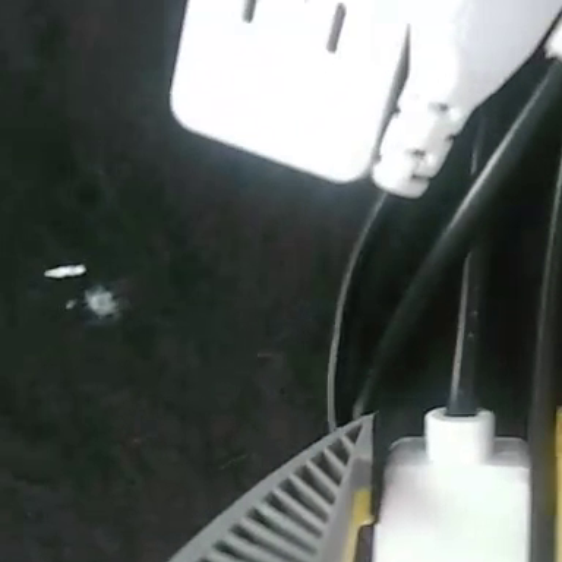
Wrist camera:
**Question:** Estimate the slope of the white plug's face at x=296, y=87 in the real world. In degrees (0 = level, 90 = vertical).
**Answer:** 4°.

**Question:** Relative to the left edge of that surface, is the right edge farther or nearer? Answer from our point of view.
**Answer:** Nearer.

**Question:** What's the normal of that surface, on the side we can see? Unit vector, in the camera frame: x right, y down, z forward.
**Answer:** x=-0.31, y=0.32, z=-0.90

